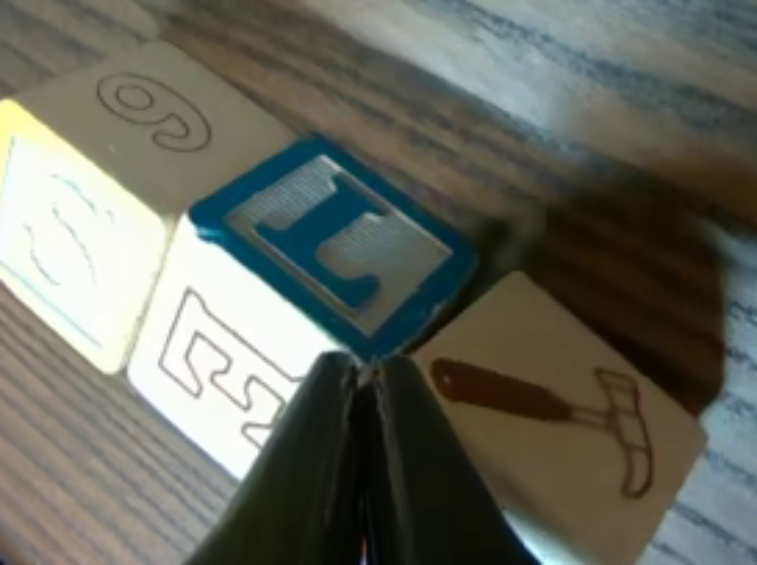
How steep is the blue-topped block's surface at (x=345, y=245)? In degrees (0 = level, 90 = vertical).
88 degrees
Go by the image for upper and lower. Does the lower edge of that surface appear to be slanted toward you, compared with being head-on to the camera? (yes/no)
yes
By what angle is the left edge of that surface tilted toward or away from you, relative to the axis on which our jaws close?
20 degrees toward
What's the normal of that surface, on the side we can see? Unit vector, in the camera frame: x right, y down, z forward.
(0.36, -0.65, -0.66)
